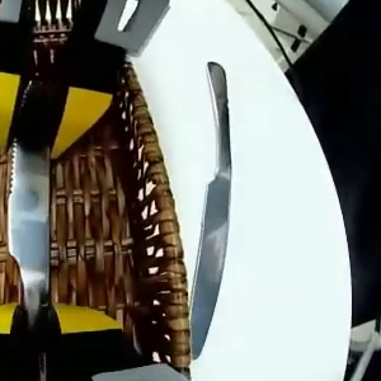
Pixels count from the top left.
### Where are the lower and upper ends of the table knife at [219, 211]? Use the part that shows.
[184, 355] and [216, 62]

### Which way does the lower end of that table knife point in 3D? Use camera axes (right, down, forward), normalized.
[-0.13, 0.88, -0.45]

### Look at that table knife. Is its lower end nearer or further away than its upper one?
Nearer

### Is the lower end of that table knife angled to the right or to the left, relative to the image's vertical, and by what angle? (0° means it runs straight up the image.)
6° left

